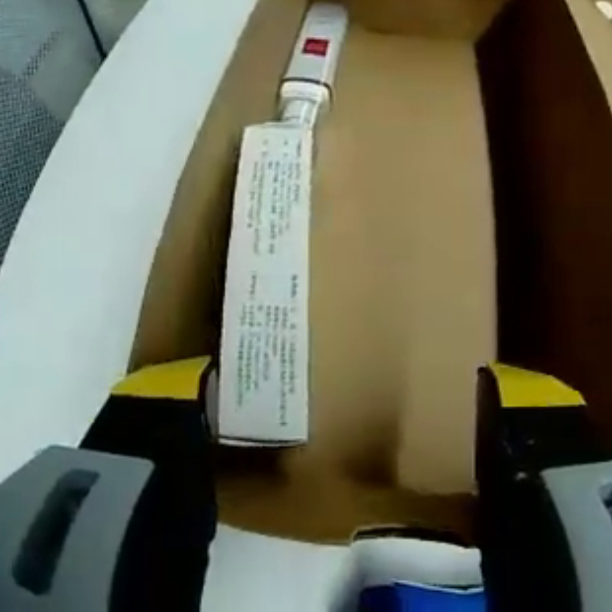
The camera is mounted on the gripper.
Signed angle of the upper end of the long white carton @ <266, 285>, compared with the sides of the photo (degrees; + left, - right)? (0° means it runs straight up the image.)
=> -3
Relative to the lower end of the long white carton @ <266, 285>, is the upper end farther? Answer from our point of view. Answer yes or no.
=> Yes.
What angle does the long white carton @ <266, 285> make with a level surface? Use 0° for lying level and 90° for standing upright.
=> 1 degree.
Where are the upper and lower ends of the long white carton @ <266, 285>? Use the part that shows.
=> <278, 123> and <262, 445>
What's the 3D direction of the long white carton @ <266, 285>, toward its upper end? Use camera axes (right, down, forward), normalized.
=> x=0.02, y=-0.97, z=0.24
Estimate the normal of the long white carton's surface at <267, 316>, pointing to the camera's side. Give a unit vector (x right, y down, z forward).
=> x=-0.02, y=-0.24, z=-0.97
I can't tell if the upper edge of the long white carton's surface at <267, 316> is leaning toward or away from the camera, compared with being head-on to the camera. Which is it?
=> Away.
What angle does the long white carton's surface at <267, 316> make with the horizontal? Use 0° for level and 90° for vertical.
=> 2 degrees.
